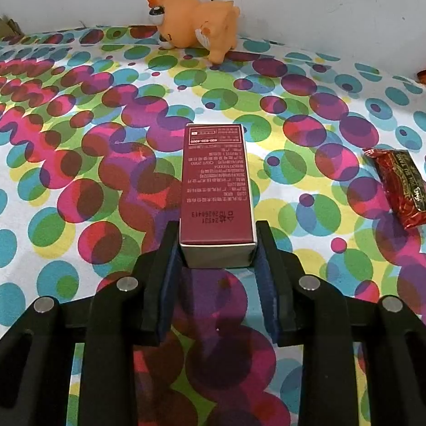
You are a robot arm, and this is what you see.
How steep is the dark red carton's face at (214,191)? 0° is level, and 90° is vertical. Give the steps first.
Normal (right, down, forward): x=-0.06, y=-0.43, z=-0.90
Up: x=-0.02, y=-0.47, z=-0.88
Result: 3 degrees
